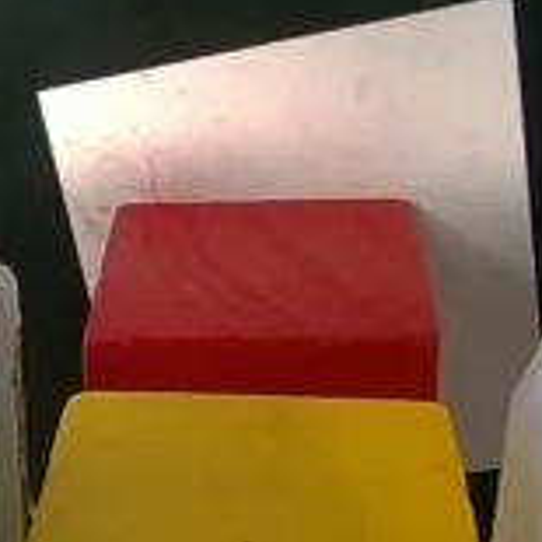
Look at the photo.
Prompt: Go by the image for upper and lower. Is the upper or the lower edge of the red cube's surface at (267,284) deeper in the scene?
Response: Upper.

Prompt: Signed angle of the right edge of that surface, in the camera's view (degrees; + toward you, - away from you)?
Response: 3

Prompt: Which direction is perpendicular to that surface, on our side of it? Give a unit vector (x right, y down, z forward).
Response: x=-0.03, y=-0.90, z=-0.44

